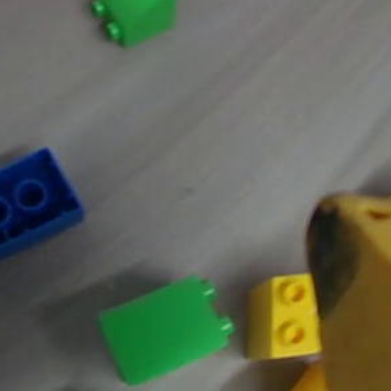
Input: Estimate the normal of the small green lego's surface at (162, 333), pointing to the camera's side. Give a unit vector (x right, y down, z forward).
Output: (0.13, -0.28, -0.95)
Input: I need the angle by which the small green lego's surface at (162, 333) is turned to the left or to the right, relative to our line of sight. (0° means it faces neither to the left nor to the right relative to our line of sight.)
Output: To the right by 5°
